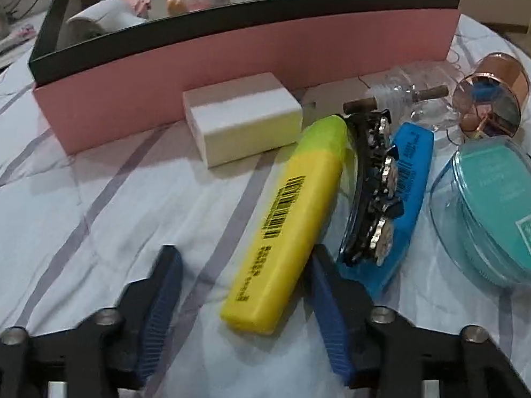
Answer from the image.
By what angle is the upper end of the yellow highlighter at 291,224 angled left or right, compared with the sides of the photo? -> 23° right.
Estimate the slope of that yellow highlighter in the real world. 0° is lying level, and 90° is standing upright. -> 5°.
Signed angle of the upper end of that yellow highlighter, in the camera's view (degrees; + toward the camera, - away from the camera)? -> -28
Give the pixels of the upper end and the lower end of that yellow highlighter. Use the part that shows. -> 334,115 and 241,331
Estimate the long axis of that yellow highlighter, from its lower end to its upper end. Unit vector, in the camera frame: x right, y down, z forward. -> x=0.39, y=-0.80, z=0.45
